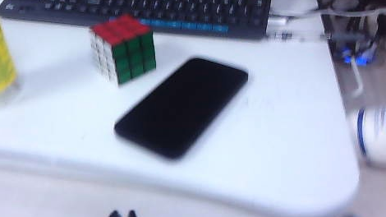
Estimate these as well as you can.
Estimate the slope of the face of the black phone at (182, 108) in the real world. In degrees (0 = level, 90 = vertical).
0°.
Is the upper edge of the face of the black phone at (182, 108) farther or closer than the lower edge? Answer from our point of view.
Farther.
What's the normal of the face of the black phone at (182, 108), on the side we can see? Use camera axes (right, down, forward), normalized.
x=-0.03, y=-0.76, z=-0.64
